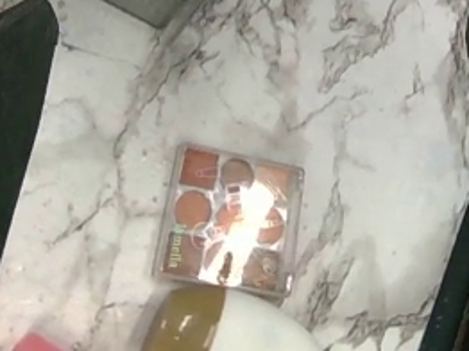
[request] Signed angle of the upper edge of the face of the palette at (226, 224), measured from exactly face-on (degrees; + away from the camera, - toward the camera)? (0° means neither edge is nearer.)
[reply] 4
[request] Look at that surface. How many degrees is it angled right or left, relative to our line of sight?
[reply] right by 16 degrees
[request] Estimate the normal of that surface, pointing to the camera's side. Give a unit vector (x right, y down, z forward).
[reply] (0.29, -0.12, -0.95)
